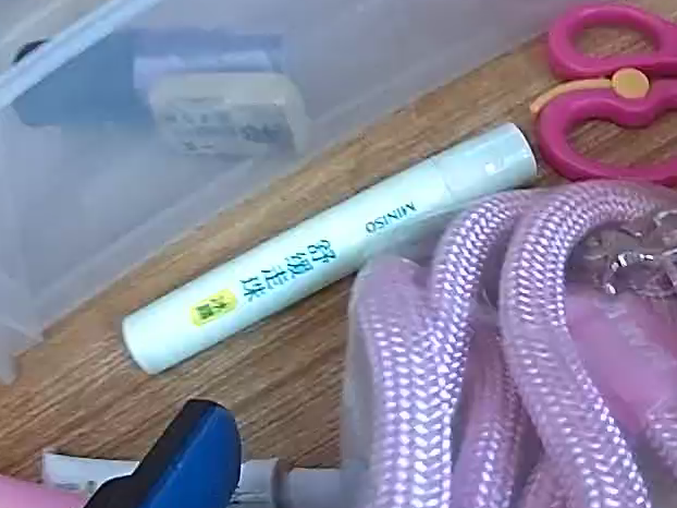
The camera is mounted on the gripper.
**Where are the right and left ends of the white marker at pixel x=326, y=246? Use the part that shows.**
x=525, y=137 and x=132, y=359

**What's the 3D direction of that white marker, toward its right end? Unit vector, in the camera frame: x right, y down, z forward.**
(0.87, -0.49, -0.03)

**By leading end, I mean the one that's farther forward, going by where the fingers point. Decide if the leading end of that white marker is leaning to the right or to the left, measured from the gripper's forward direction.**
to the right

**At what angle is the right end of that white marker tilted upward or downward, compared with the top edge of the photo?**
upward by 29 degrees

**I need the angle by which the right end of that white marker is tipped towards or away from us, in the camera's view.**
towards us by 3 degrees

